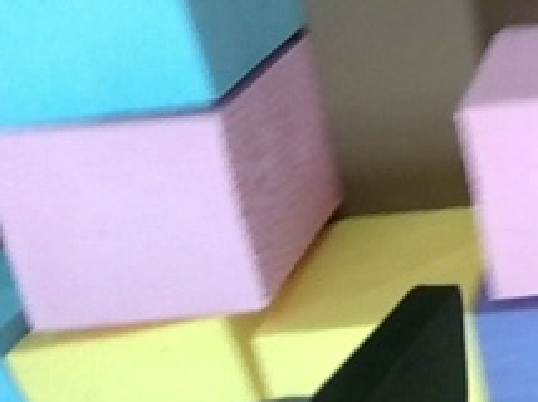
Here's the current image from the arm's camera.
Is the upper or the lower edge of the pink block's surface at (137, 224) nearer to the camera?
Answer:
The upper edge.
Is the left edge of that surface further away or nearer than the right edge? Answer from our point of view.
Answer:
Further away.
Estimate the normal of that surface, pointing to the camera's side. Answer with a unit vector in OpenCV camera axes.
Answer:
x=-0.34, y=0.45, z=-0.83
